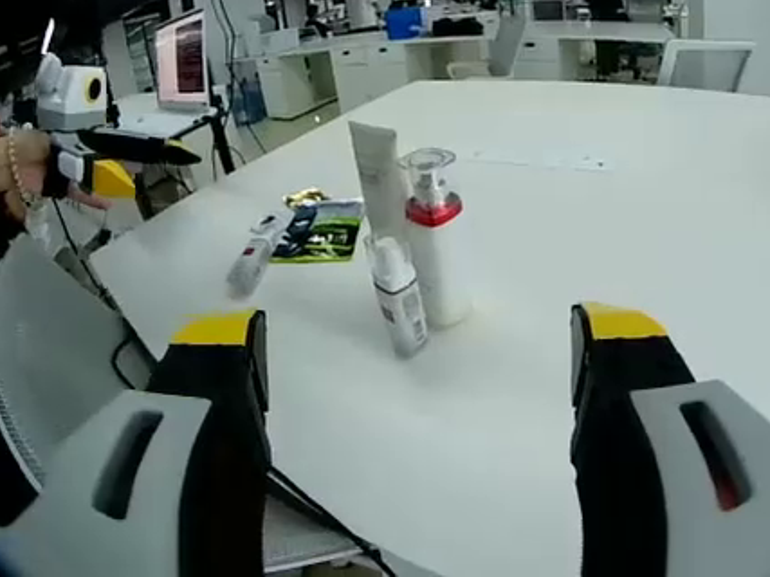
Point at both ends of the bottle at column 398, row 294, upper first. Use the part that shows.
column 381, row 233 and column 415, row 354
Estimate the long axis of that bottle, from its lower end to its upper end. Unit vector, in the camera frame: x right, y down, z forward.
[-0.22, -0.77, -0.59]
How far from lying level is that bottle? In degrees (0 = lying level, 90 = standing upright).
85 degrees
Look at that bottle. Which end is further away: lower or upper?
the lower end
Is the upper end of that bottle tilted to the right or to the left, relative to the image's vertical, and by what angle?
to the left by 16 degrees
